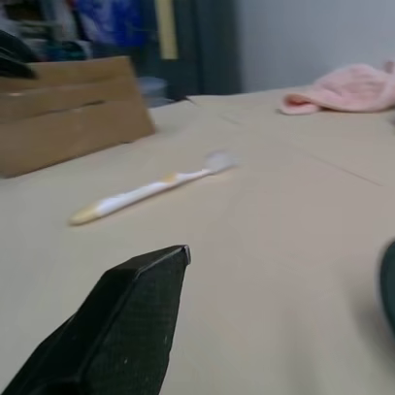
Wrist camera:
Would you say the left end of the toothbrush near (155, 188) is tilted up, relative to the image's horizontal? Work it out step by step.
Ends: left (68, 221); right (233, 158)
Result: no
